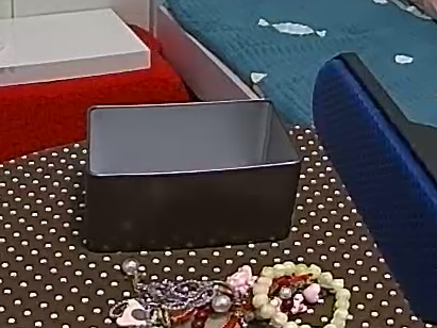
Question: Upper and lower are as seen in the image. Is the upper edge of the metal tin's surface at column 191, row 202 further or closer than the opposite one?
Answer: closer

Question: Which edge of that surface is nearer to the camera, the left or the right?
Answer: left

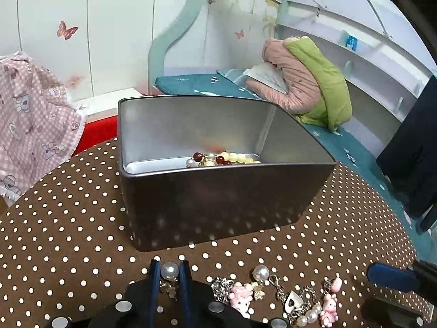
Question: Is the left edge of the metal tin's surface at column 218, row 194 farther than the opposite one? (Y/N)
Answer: N

